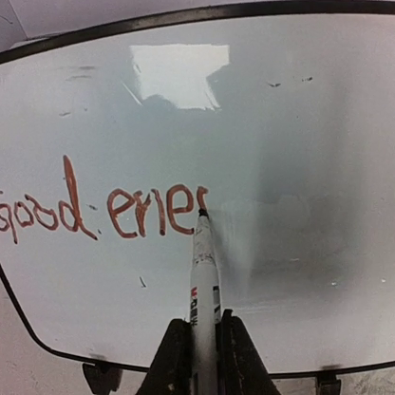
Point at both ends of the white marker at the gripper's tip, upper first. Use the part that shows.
(x=203, y=209) and (x=204, y=394)
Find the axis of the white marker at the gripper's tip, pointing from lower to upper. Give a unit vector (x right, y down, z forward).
x=0.01, y=-0.45, z=0.89
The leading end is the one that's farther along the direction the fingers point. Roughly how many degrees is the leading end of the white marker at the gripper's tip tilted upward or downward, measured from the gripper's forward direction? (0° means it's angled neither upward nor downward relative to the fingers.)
Down by 5 deg
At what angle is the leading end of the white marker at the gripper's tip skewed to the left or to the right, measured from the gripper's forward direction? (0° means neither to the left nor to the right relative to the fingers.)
0 deg
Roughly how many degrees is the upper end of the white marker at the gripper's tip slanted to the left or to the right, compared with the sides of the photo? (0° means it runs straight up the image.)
0 deg
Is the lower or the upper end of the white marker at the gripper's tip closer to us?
Lower
